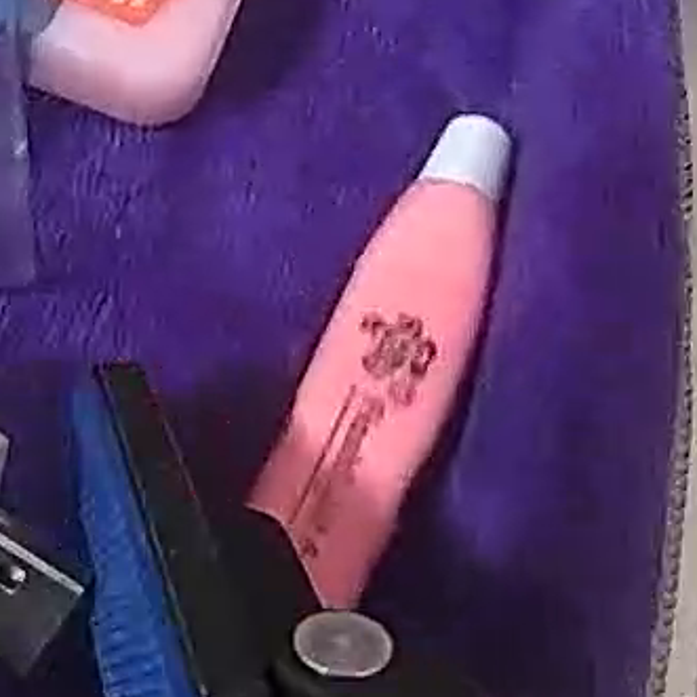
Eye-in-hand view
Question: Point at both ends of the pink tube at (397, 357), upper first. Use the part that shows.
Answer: (484, 116) and (295, 592)

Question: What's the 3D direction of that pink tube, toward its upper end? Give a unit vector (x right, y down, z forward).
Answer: [0.35, -0.83, 0.44]

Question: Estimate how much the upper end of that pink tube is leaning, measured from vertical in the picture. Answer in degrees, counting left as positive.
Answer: -22

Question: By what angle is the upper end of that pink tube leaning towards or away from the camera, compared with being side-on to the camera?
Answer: away by 27 degrees

